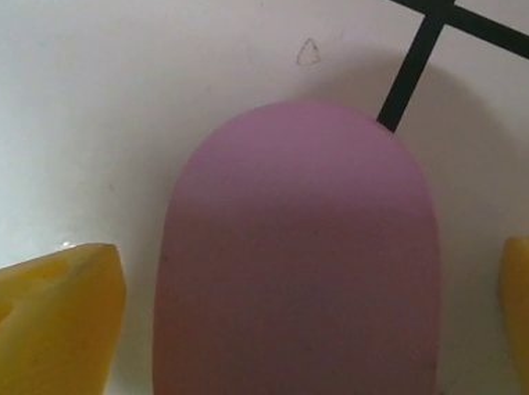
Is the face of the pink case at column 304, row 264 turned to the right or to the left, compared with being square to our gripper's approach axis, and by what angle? 4 degrees left.
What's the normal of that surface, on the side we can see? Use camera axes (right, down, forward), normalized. (-0.13, 0.01, -0.99)
